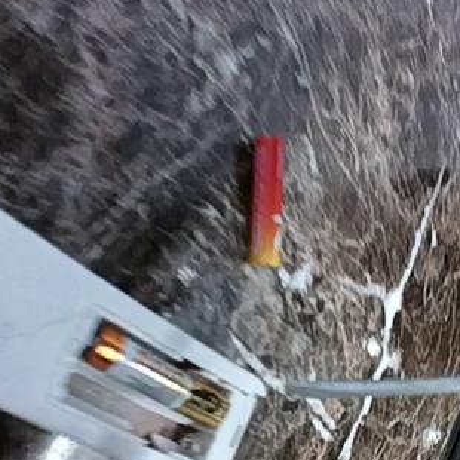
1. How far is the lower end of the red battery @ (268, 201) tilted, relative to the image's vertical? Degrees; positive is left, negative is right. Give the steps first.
Ends: lower (264, 266); upper (271, 136)
Result: 3
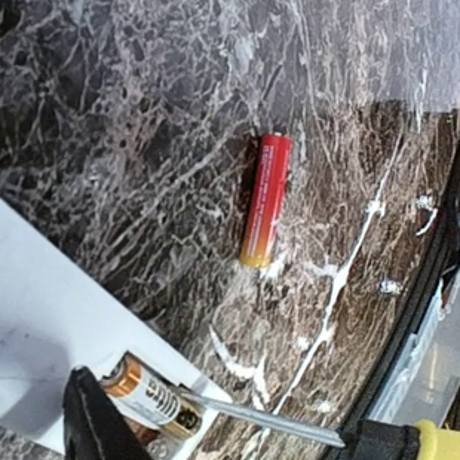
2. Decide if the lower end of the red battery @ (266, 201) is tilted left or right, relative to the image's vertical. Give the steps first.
Ends: lower (252, 267); upper (277, 134)
Result: Left
